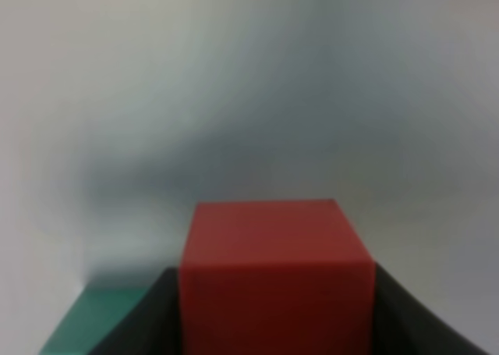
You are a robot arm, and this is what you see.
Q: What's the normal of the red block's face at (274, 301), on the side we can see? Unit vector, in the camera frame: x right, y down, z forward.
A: x=0.04, y=0.17, z=-0.99
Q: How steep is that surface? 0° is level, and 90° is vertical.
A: 5°
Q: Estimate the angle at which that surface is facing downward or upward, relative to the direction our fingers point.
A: Up by 14°
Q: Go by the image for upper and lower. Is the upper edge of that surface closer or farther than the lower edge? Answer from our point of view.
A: Closer
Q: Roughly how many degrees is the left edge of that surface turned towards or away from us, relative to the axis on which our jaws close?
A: Towards by 1°
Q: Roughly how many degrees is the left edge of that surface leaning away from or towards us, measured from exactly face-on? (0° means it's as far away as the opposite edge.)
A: Towards by 6°
